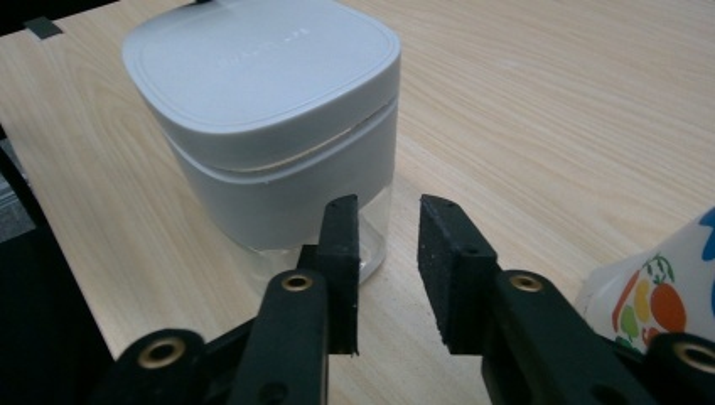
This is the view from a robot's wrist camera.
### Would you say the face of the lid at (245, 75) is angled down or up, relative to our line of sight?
Up

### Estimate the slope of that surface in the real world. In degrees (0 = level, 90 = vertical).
1 degree

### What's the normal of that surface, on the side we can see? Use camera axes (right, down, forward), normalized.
x=-0.03, y=-0.61, z=-0.79

